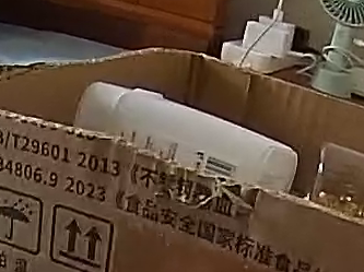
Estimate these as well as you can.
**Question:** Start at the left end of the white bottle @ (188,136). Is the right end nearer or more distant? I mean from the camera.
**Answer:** Nearer.

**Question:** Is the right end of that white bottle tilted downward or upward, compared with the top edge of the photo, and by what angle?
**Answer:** Downward by 20°.

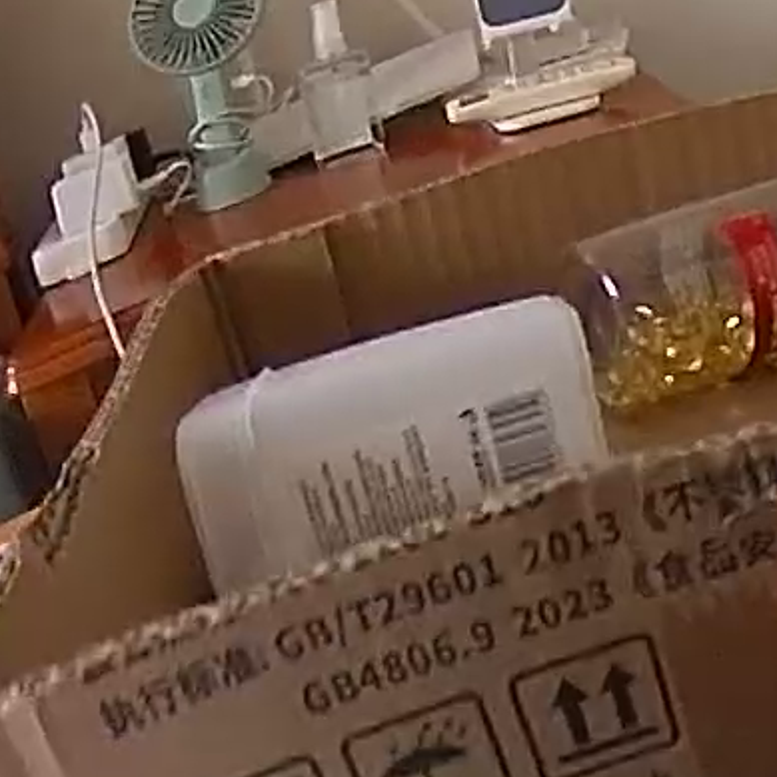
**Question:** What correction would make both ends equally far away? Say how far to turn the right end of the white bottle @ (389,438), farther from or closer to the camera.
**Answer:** Turn it farther from the camera by 2°.

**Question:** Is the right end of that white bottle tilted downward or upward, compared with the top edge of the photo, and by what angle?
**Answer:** Upward by 20°.

